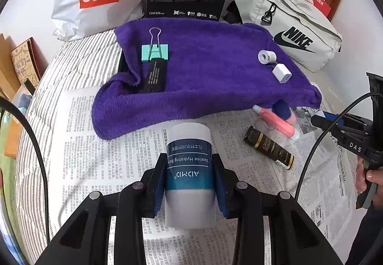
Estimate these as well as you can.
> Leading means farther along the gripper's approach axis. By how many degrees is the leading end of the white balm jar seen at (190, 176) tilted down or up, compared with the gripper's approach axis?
Up by 47°.
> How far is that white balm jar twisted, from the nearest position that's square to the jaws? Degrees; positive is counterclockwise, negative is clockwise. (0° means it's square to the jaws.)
1
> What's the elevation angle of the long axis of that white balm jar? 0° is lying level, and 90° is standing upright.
2°.
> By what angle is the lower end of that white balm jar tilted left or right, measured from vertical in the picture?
Right by 1°.
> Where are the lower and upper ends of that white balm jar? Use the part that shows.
(191, 229) and (189, 122)
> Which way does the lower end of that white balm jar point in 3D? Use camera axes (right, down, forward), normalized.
(0.02, 0.92, -0.39)
